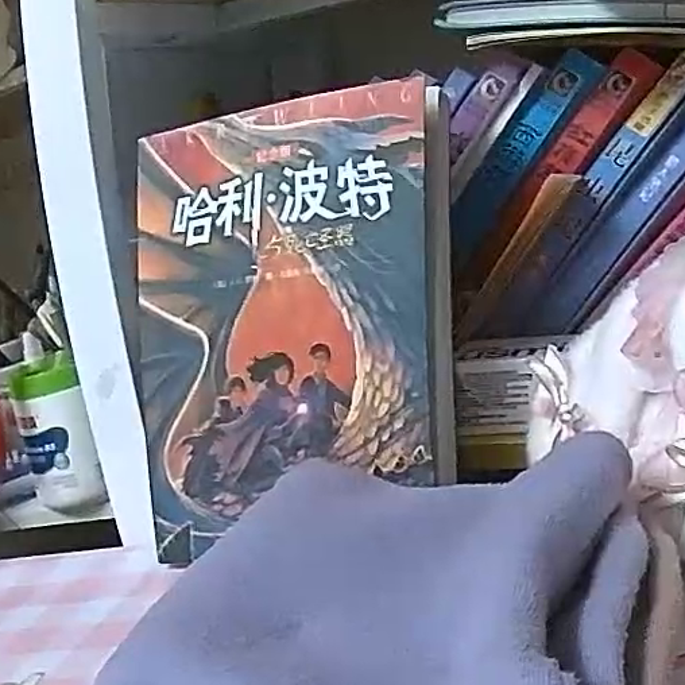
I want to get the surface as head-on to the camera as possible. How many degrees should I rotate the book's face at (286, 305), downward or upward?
0°.

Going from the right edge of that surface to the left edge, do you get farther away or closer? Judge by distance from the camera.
Farther away.

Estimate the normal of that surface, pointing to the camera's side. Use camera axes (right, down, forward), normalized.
(-0.52, 0.03, -0.85)

